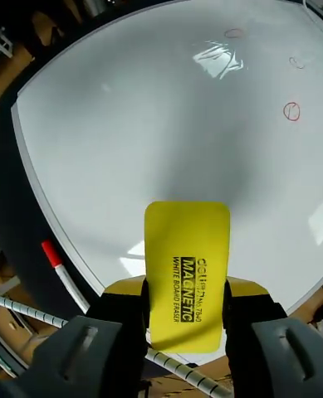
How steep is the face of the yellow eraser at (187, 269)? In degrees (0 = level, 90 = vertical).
11 deg
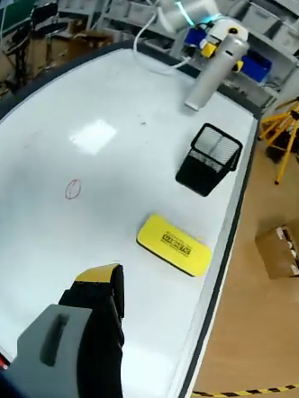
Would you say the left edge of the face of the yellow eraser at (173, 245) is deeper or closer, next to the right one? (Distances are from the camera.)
closer
